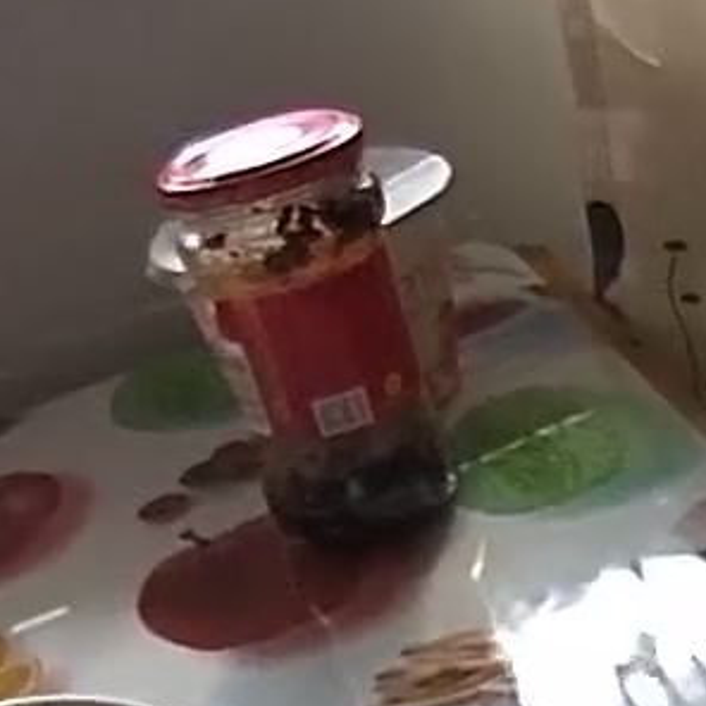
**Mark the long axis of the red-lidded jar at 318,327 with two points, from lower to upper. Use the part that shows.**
379,536 and 257,119

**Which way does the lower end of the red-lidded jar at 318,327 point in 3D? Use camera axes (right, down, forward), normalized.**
[0.25, 0.90, 0.36]

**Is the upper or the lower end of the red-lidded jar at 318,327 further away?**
lower

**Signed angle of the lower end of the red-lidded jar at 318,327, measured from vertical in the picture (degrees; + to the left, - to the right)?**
-16

